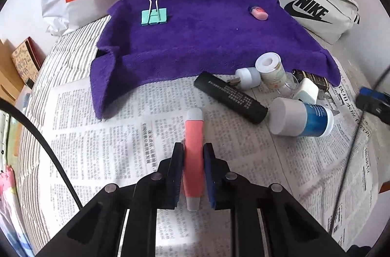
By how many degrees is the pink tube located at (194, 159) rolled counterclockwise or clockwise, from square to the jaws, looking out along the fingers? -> Clockwise by 2 deg.
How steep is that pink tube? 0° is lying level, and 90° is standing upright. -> 1 deg.
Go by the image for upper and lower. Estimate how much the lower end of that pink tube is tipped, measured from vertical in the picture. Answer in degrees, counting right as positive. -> -1
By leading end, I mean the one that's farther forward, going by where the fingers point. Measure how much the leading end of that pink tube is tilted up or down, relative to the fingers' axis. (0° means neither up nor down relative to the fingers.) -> Up by 48 deg.
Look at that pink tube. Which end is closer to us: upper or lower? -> Lower.
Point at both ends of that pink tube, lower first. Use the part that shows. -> (193, 210) and (194, 107)
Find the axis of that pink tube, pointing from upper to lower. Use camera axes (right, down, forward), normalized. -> x=-0.01, y=0.94, z=-0.34
